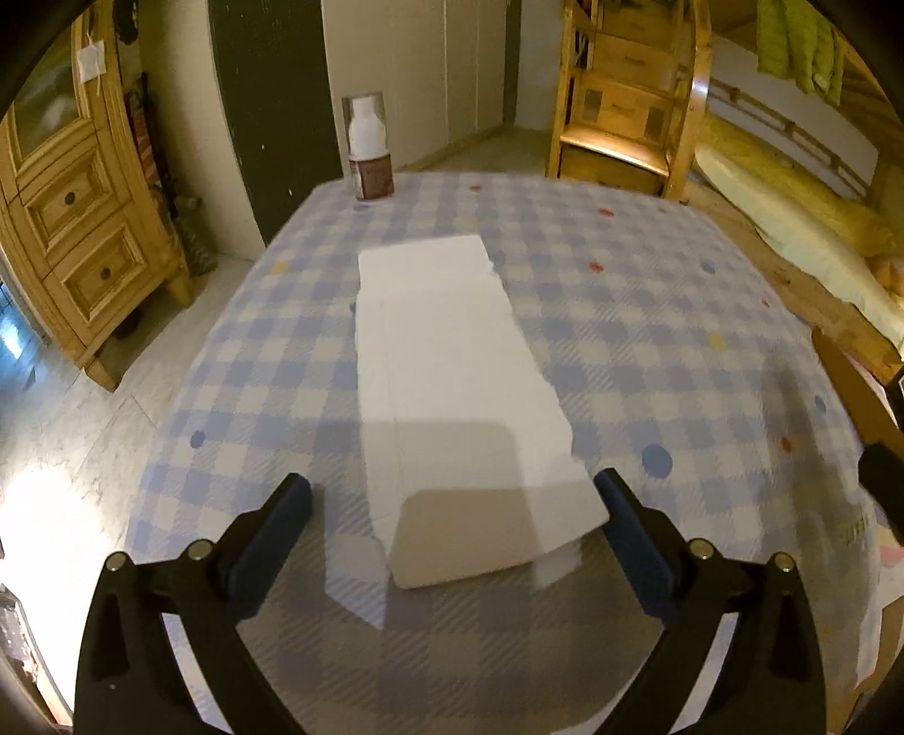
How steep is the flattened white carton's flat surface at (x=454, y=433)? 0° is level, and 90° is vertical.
0°
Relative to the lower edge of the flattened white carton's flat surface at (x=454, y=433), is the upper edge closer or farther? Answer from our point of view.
Farther
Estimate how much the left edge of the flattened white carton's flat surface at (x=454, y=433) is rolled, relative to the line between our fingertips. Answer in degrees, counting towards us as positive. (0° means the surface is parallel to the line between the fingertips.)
-2
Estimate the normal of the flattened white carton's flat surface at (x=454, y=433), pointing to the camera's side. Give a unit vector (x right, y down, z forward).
[-0.01, -0.63, -0.77]
